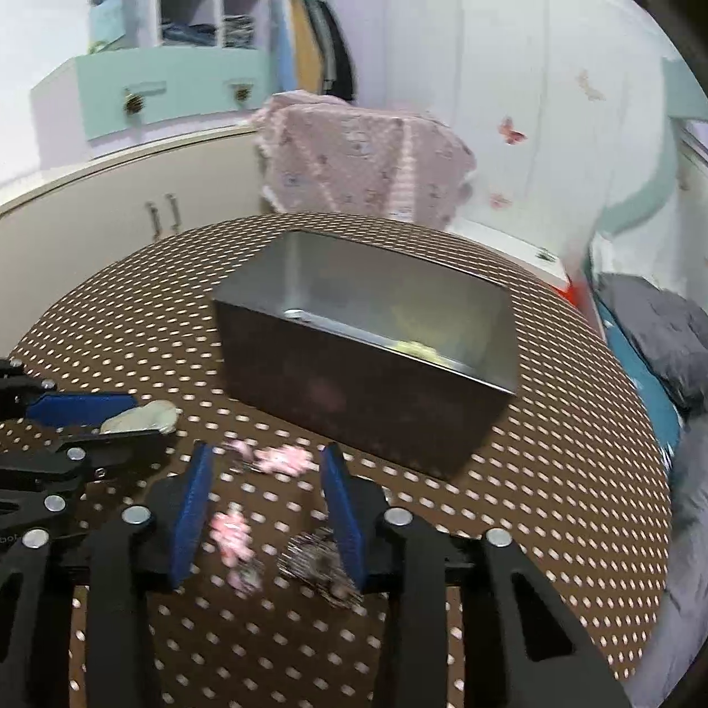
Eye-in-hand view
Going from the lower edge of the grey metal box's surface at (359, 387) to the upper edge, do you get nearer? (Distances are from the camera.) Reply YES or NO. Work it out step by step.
Normal (right, down, forward): [-0.31, 0.60, -0.74]
Result: YES
